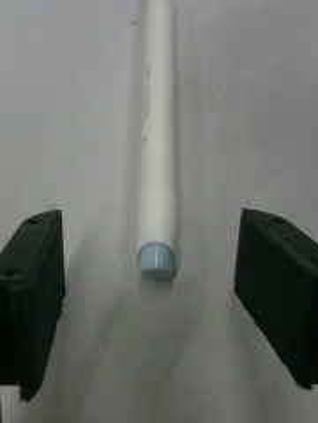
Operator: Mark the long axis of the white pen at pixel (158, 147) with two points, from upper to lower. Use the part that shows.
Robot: (159, 0) and (157, 279)
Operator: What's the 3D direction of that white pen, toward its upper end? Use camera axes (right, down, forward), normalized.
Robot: (0.01, -0.87, 0.49)
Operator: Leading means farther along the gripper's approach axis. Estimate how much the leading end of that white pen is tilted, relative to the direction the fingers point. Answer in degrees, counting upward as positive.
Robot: 43
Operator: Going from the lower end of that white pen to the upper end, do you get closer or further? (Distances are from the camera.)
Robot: further
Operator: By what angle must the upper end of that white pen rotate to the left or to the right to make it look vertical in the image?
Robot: turn it left by 1 deg
